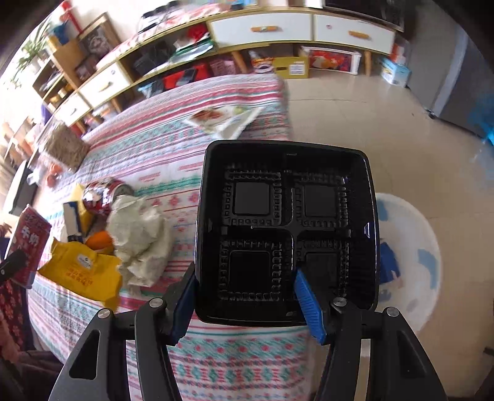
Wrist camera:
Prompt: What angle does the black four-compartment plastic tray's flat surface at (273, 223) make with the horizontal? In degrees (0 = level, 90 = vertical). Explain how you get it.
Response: Normal (right, down, forward): x=0.00, y=-0.26, z=-0.97
Up: x=-0.16, y=-0.43, z=-0.89
Result: 14 degrees

